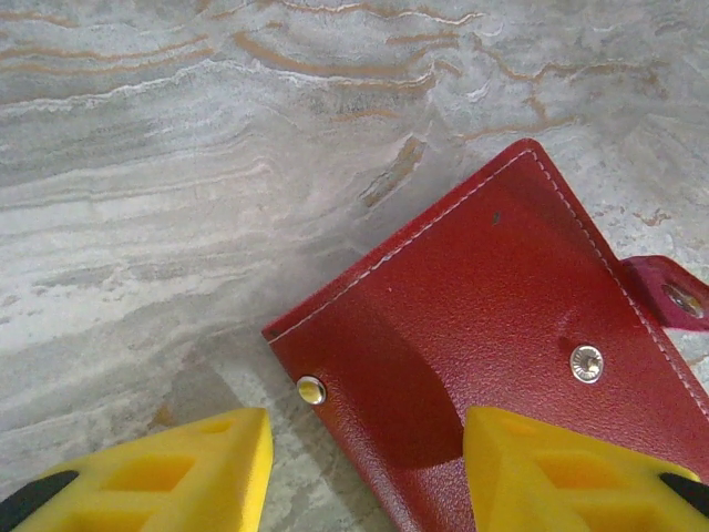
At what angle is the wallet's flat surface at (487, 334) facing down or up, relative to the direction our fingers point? up by 30 degrees
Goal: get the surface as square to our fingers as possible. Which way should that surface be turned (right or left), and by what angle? turn it left by 14 degrees
